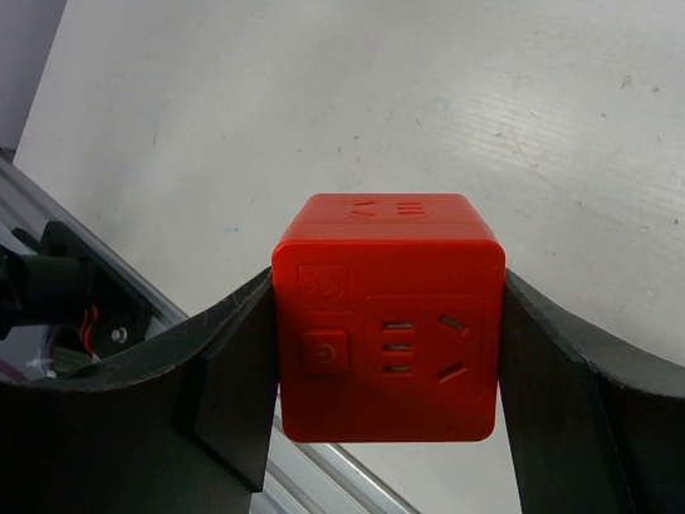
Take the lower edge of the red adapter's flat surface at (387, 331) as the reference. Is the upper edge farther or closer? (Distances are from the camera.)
closer

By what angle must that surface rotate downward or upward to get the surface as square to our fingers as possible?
turn it down by 42 degrees

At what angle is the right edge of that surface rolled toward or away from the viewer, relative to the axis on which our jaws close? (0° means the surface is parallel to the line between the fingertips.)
away by 1 degree

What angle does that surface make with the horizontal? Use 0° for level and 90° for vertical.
35 degrees

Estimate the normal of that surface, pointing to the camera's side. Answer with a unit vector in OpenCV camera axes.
[-0.08, 0.22, -0.97]

